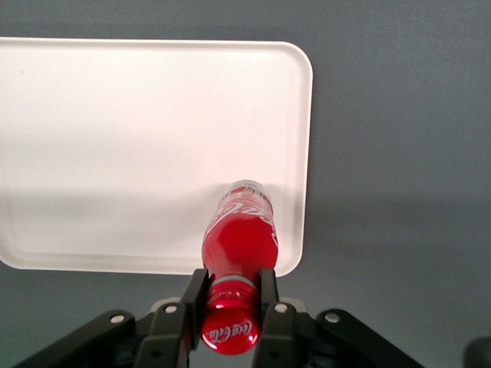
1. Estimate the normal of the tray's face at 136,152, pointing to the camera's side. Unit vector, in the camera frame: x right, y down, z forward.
(-0.02, 0.21, -0.98)
